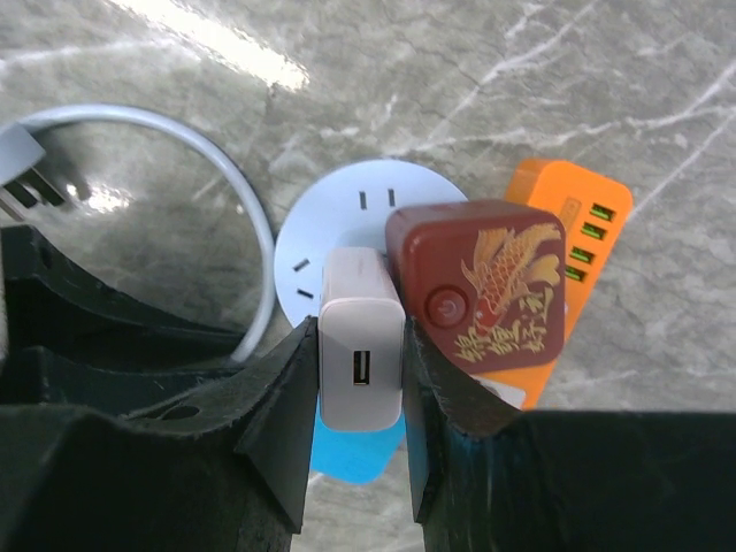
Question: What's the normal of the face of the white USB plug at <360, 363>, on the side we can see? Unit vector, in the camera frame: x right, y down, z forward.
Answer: [0.08, 0.25, -0.96]

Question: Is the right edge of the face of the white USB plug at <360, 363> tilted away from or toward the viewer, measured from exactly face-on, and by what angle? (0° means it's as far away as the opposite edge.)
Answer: 4° away

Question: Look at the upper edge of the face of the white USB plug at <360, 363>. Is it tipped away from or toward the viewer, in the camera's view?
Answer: toward

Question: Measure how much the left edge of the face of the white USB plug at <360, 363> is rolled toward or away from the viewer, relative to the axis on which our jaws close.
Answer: 6° toward

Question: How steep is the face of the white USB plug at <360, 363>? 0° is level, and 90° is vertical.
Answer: 1°

